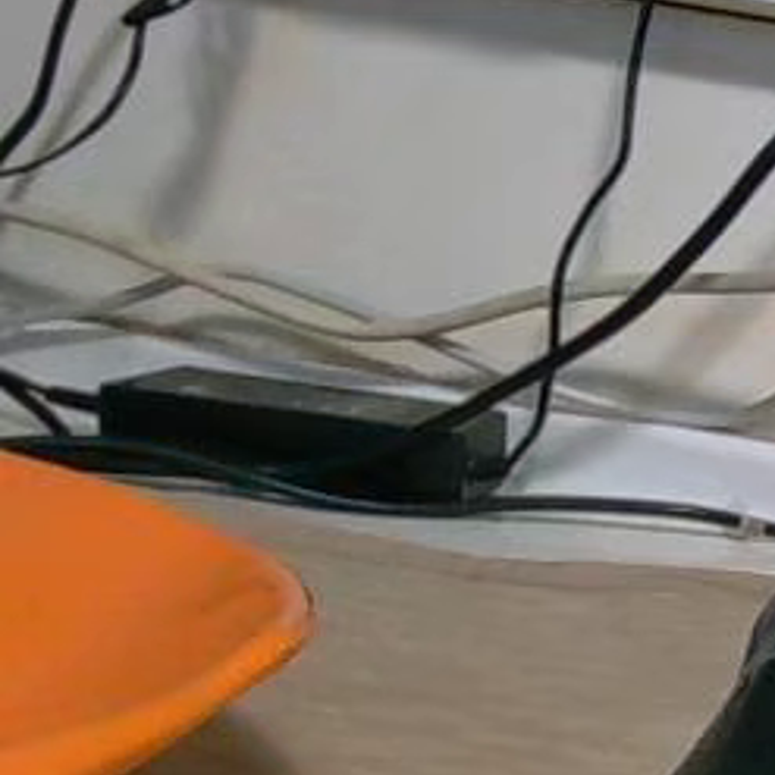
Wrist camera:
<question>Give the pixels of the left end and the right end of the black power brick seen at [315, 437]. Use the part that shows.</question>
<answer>[101, 388] and [501, 480]</answer>
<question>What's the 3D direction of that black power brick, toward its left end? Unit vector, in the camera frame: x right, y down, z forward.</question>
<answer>(-0.89, -0.21, 0.41)</answer>
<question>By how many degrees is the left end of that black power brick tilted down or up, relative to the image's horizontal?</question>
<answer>13° up</answer>
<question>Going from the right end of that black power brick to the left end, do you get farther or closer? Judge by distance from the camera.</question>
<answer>farther</answer>
